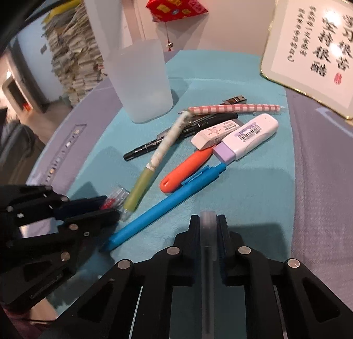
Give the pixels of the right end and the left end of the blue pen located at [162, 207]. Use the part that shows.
[224, 163] and [102, 250]
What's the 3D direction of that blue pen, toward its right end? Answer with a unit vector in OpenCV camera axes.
(0.82, -0.55, 0.12)
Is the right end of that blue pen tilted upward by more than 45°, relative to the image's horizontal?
Nope.
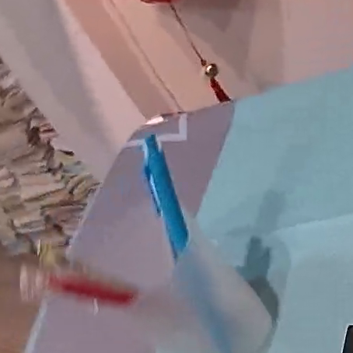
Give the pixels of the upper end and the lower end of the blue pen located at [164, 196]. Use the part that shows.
[147, 135] and [184, 256]
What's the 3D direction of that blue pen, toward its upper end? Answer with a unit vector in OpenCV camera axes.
(-0.30, -0.95, -0.05)
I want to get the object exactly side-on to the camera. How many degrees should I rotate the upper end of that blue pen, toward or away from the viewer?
Turn it away from the viewer by 5°.
